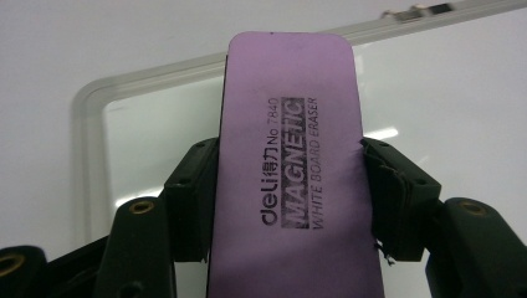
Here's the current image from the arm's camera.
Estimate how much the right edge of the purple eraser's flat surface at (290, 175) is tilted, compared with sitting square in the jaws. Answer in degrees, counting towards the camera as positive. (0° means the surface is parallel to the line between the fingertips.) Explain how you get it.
Normal (right, down, forward): x=0.03, y=-0.39, z=-0.92
Line between the fingertips: x=1.00, y=0.00, z=0.00
Result: -2
